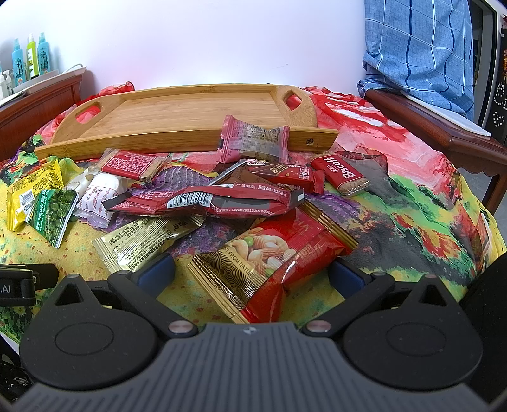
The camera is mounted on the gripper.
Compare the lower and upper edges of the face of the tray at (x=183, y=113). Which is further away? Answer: upper
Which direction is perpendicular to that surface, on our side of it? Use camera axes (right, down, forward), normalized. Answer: (0.04, -0.77, -0.63)
